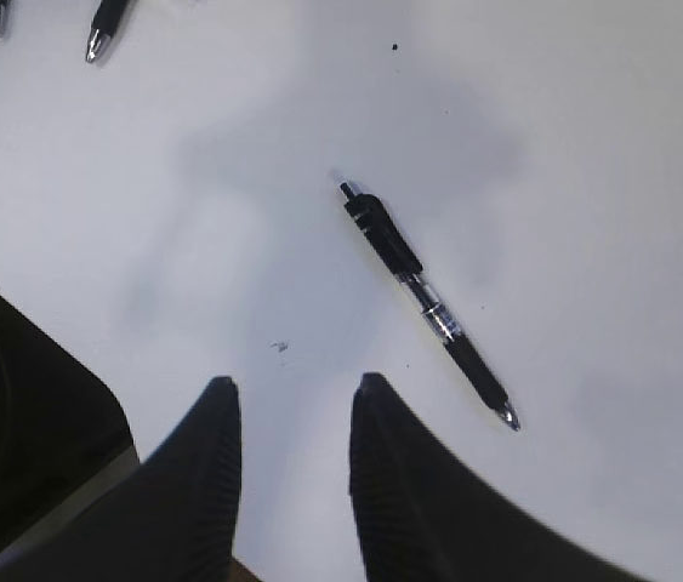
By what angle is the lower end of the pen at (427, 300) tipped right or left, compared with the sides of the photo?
34 degrees right
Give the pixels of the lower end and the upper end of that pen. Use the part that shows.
(517, 430) and (345, 181)
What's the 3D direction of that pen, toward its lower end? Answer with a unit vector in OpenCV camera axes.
(0.56, 0.83, 0.06)
